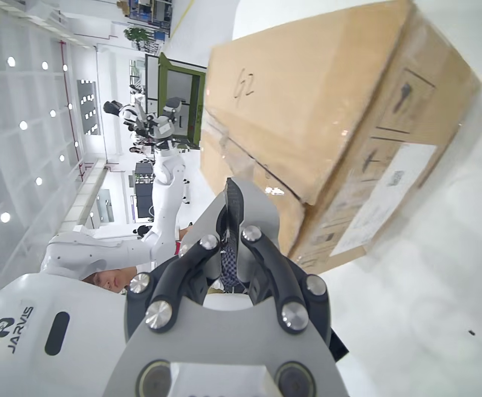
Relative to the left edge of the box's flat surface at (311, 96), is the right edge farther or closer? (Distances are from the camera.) closer
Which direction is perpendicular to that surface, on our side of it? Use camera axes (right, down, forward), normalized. x=-0.88, y=0.07, z=-0.47
